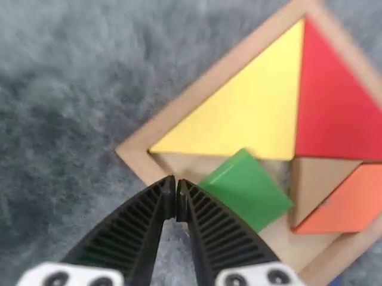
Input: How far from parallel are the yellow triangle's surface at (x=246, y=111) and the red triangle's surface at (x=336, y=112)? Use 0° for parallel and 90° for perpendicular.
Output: 0 degrees.
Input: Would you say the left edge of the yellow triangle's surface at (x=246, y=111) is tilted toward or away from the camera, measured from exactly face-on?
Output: Toward.
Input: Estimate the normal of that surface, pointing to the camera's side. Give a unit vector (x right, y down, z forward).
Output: [0.09, 0.04, -1.00]
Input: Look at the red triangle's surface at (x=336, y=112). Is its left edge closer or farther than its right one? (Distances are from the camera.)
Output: Closer.
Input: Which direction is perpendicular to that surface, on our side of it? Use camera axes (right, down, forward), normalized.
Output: [0.10, 0.04, -0.99]
